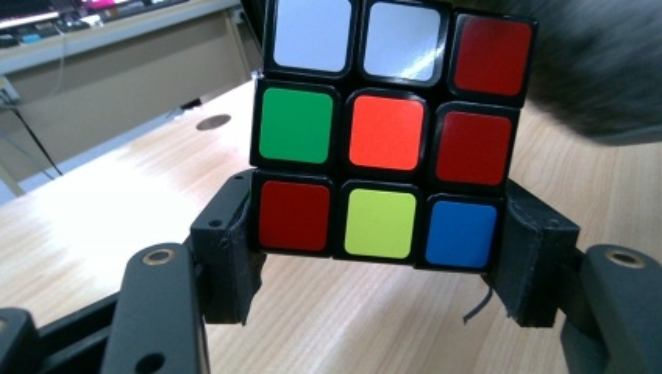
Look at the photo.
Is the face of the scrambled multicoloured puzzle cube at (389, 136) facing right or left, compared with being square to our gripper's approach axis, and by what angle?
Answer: Left by 1°
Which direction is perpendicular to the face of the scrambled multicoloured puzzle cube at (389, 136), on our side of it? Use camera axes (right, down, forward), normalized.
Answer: (-0.01, 0.15, -0.99)
